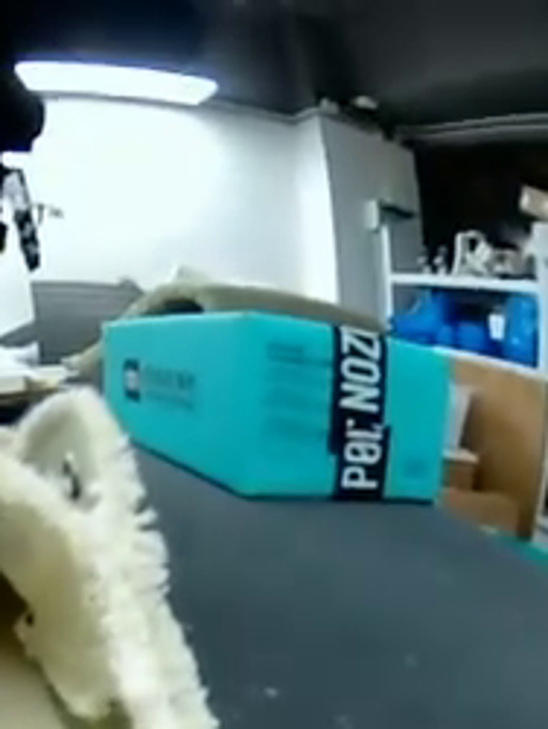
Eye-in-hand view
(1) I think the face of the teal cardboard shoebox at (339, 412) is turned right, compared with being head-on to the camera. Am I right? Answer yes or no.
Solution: Yes.
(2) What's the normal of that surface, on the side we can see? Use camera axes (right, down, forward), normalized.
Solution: (0.53, 0.05, -0.84)
